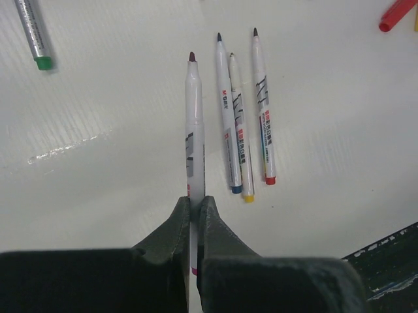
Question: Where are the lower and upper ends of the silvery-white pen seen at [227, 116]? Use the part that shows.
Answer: [236, 193] and [218, 32]

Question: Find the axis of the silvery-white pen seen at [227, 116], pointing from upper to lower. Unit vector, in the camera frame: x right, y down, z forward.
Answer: x=0.13, y=0.98, z=0.18

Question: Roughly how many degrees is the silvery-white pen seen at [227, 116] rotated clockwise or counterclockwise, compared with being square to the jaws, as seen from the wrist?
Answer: CCW by 9 deg

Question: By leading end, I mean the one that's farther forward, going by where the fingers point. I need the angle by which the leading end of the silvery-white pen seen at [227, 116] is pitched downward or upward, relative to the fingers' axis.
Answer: up by 53 deg

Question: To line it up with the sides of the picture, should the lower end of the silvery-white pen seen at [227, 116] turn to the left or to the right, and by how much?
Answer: turn it left by 7 deg

